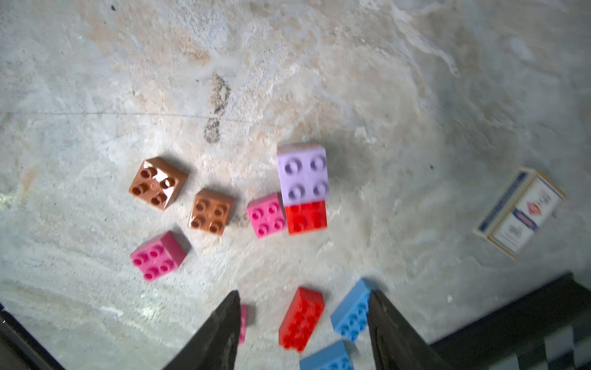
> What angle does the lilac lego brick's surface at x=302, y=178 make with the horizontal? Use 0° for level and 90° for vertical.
7°
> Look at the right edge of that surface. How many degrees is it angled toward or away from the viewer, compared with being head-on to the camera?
Away by 6°
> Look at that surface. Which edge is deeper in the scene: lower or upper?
Lower
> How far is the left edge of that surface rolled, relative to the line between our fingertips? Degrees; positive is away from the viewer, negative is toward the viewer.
-5
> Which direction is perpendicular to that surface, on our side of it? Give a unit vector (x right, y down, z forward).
x=0.06, y=0.39, z=-0.92
